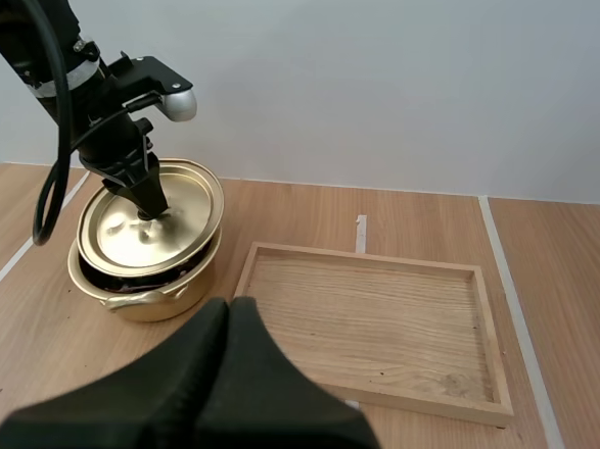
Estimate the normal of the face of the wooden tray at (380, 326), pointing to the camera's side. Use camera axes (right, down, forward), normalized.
[-0.03, -0.71, -0.70]

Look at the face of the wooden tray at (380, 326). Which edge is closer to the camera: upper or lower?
lower

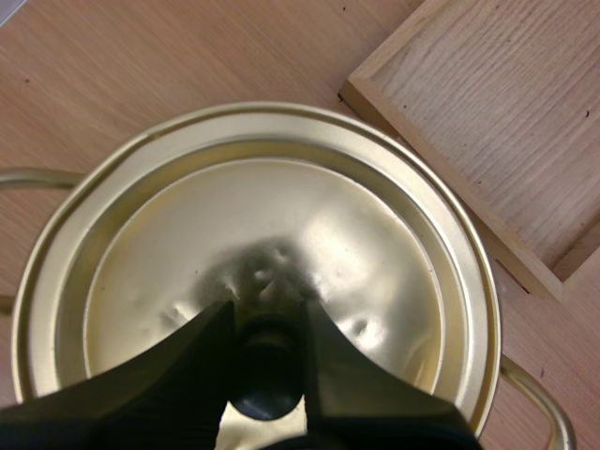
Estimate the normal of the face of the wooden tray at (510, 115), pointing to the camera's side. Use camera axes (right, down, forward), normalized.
[0.05, 0.06, -1.00]

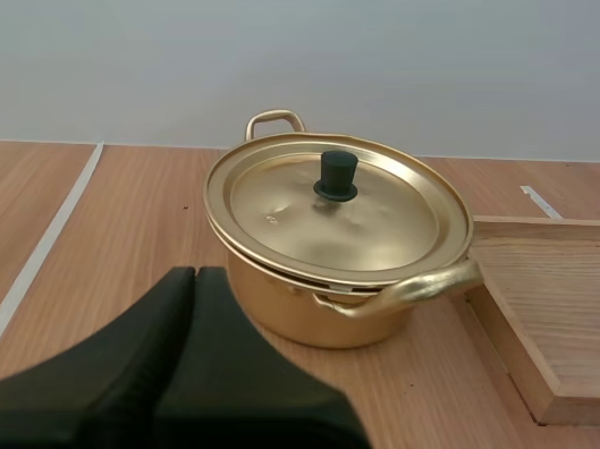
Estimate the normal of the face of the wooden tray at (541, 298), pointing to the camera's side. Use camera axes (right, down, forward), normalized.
[0.10, -0.80, -0.59]

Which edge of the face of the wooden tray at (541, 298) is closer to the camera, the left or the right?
left

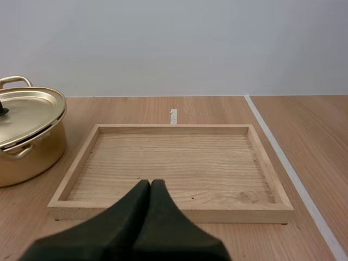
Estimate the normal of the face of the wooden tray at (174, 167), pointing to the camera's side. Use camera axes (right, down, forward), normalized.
[-0.02, -0.81, -0.59]

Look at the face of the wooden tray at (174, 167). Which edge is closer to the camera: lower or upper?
lower

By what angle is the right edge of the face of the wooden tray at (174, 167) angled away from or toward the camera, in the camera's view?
1 degree toward

